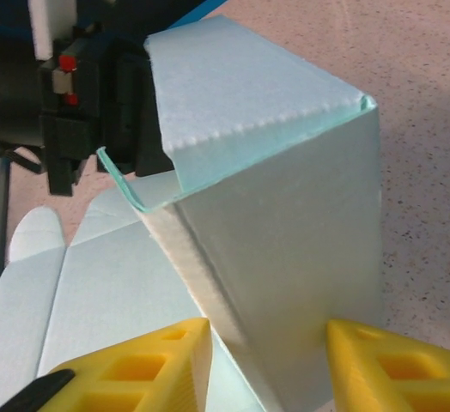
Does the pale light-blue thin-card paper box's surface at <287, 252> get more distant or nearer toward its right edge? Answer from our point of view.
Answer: more distant
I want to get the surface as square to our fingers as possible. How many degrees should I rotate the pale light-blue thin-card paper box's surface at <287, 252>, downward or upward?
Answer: turn it upward by 4 deg
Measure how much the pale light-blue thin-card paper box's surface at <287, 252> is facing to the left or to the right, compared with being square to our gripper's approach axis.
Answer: to the right by 22 deg
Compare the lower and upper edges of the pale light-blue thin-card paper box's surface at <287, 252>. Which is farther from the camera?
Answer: the lower edge
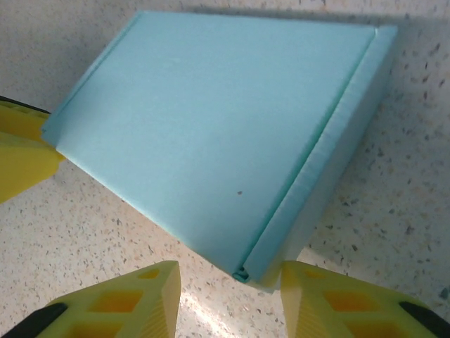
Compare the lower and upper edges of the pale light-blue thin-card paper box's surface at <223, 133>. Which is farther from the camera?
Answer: the upper edge
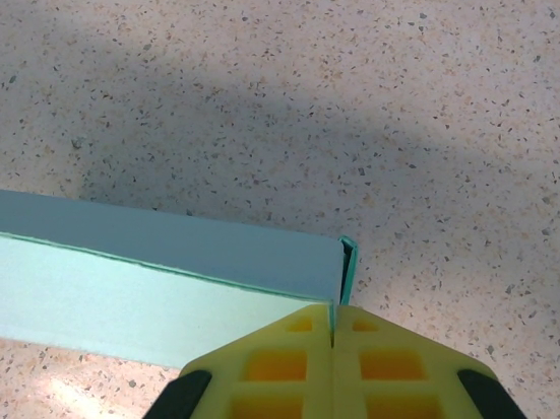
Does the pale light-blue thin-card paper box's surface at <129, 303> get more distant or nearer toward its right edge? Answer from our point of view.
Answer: nearer
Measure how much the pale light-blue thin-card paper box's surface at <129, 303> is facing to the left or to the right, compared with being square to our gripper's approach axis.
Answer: to the left by 9 deg
